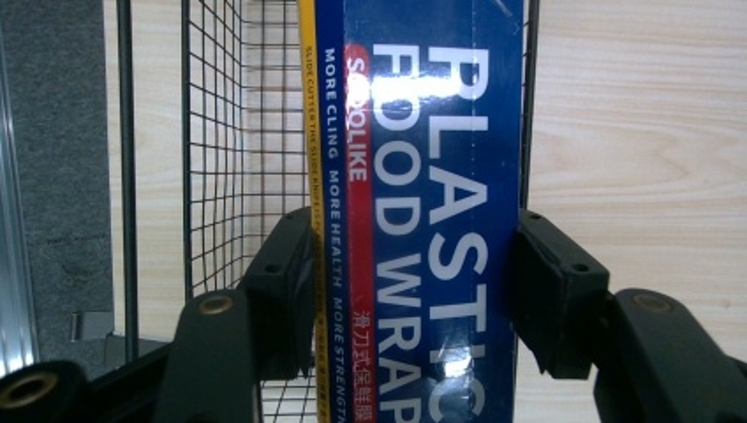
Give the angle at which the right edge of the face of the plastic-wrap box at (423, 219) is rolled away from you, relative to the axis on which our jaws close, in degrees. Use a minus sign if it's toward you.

8

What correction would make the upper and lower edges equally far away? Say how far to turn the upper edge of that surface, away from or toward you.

turn it away from me by 7 degrees

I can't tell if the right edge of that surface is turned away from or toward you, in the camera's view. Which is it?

away from me

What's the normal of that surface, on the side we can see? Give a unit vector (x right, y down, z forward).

(0.14, 0.10, -0.99)

